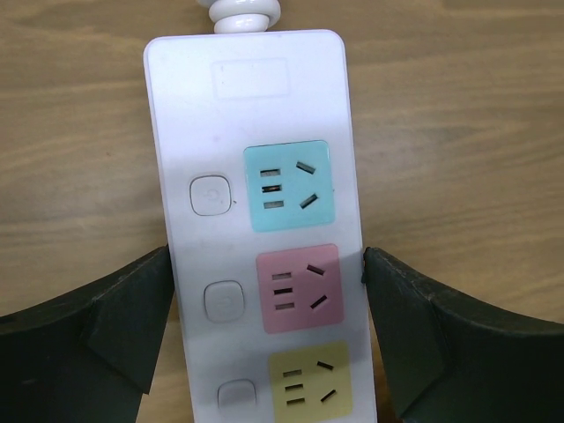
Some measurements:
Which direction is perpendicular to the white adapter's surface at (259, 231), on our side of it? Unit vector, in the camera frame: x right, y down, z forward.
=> (0.14, 0.05, -0.99)
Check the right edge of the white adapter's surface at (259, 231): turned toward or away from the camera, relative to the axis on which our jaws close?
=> away
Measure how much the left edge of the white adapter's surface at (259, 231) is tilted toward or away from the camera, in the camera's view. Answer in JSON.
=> {"direction": "toward", "degrees": 4}
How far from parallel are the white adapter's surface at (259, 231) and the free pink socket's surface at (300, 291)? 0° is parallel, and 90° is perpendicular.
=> 0°
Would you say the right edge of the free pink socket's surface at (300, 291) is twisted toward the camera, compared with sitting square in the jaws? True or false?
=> false
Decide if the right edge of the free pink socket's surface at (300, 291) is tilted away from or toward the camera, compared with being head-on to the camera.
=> away
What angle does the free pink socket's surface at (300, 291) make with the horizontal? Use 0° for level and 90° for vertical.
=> 1°
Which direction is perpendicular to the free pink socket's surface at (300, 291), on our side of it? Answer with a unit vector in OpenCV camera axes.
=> (0.14, 0.05, -0.99)
